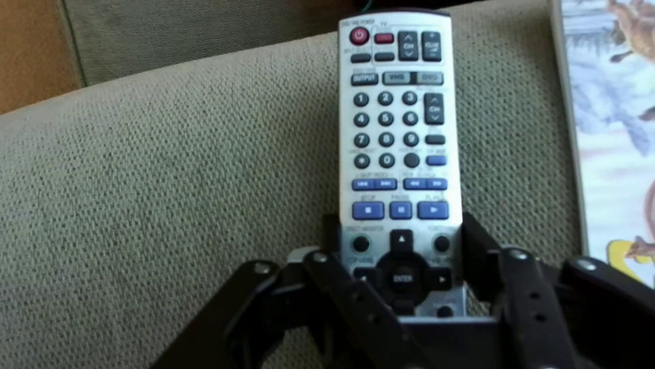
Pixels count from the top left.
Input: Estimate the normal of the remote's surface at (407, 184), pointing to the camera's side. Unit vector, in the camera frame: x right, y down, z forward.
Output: x=-0.03, y=-0.19, z=-0.98
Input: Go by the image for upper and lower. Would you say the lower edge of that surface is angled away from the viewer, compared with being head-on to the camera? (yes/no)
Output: no
